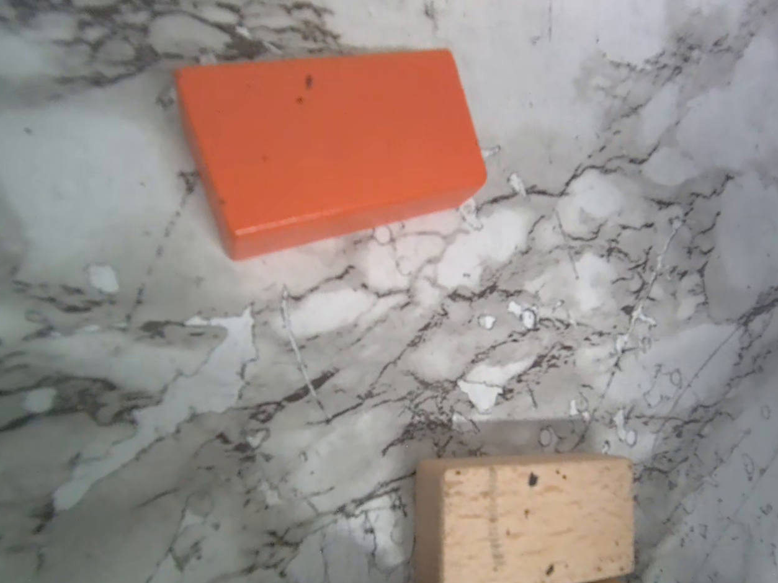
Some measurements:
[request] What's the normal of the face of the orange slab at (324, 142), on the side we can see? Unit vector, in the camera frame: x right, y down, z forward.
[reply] x=0.36, y=-0.22, z=-0.90
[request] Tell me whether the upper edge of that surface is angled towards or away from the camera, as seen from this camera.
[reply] away
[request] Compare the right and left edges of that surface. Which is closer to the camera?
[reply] the left edge
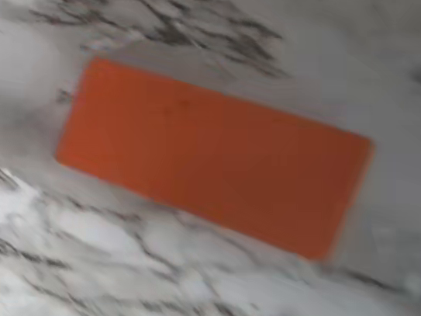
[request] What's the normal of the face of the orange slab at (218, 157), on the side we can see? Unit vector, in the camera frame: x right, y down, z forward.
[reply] x=0.26, y=0.05, z=-0.96
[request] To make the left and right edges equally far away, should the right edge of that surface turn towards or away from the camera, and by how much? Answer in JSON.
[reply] {"turn": "towards", "degrees": 16}
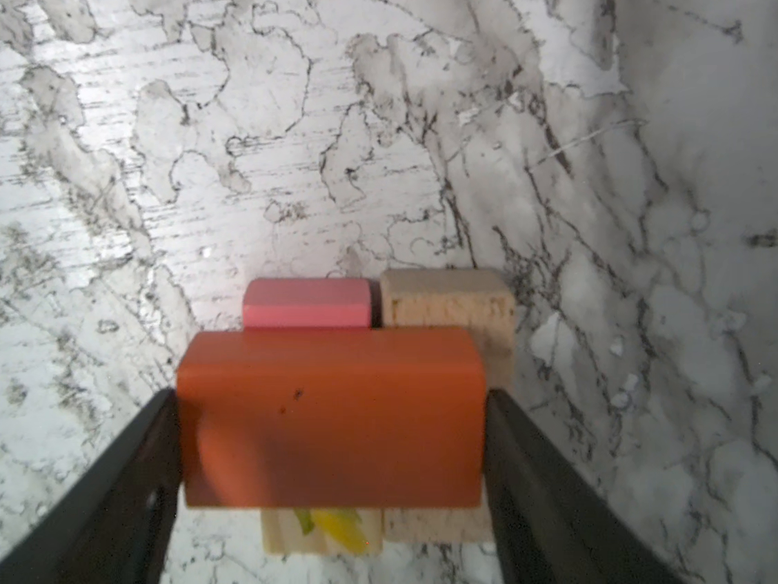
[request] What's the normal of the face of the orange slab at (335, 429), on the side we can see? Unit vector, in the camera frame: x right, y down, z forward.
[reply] x=0.10, y=0.42, z=-0.90
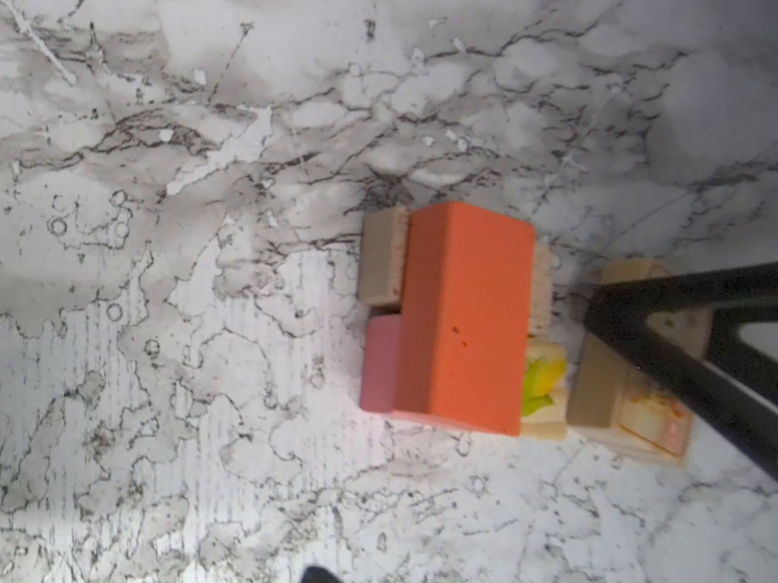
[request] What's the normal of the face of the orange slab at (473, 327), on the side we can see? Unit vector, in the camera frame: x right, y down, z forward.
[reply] x=0.66, y=-0.12, z=-0.74
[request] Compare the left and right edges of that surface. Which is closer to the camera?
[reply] the left edge
